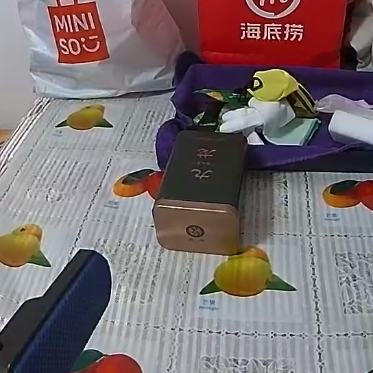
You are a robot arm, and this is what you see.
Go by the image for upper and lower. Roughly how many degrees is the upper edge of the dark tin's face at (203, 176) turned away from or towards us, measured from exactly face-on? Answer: 48 degrees away.
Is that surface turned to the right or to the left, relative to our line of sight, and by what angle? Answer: 5 degrees left.
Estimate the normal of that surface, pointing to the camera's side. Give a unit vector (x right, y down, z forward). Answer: (-0.09, -0.72, -0.68)
